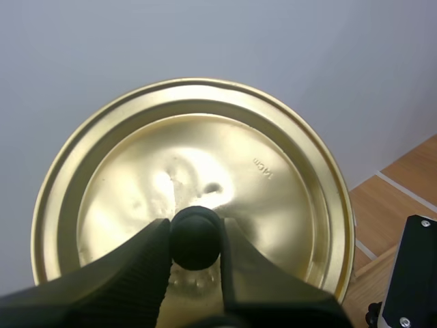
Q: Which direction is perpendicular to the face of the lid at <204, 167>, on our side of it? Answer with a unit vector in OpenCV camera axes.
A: x=-0.03, y=-0.08, z=-1.00
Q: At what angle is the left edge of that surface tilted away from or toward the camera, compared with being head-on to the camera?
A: Away from the camera by 5°.
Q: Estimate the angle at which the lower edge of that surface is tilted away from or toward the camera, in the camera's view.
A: Toward the camera by 4°.
